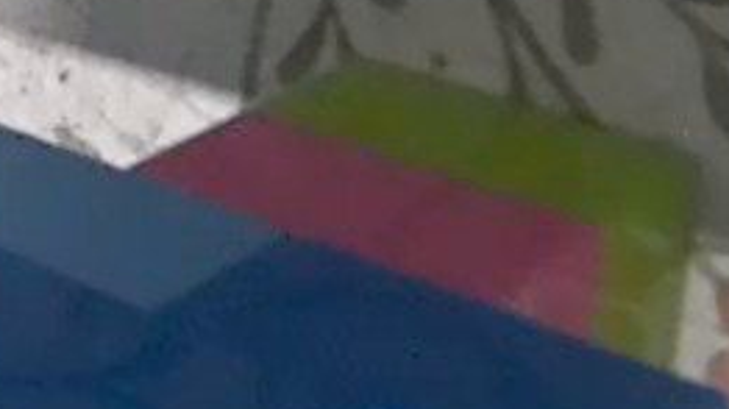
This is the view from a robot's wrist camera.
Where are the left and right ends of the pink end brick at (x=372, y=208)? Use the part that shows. (x=153, y=133) and (x=609, y=289)
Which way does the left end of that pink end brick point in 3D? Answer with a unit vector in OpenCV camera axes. (-0.91, -0.28, 0.32)
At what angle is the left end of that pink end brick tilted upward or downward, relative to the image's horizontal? 19 degrees up.
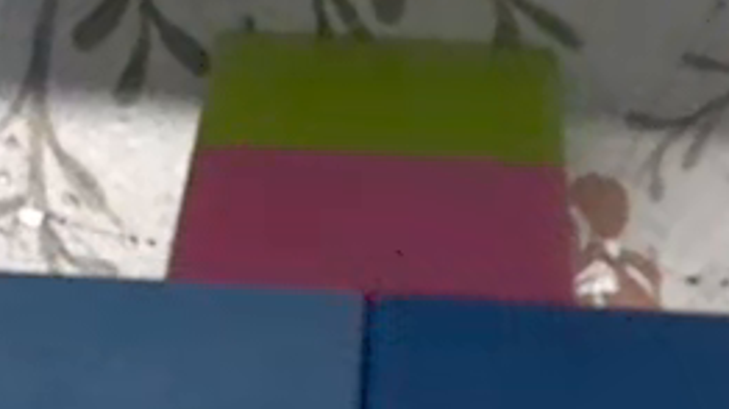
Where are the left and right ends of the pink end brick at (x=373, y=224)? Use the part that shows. (x=171, y=213) and (x=576, y=236)
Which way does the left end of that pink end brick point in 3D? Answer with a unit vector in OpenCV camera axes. (-1.00, -0.05, -0.01)
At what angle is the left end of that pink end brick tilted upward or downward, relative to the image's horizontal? 3 degrees up.
